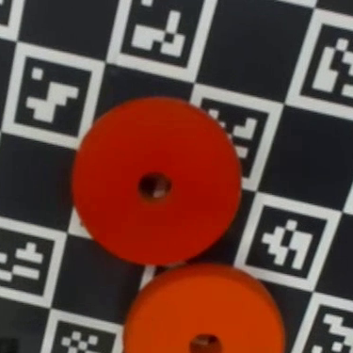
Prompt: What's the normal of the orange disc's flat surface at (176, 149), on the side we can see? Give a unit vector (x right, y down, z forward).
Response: (0.06, 0.20, -0.98)

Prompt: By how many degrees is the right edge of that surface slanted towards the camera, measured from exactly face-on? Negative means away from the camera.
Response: -4

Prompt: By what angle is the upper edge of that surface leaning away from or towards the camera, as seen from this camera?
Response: 9 degrees towards

